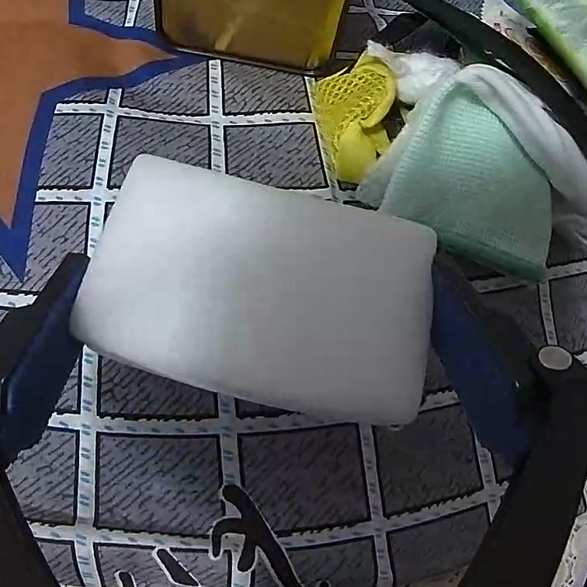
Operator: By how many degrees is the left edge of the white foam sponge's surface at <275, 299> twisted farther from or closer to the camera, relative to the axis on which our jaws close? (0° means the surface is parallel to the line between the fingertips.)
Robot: 4 degrees closer
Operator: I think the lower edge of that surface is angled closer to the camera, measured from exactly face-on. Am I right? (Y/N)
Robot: Y
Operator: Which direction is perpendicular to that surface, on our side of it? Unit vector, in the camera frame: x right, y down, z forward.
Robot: x=0.16, y=-0.23, z=-0.96
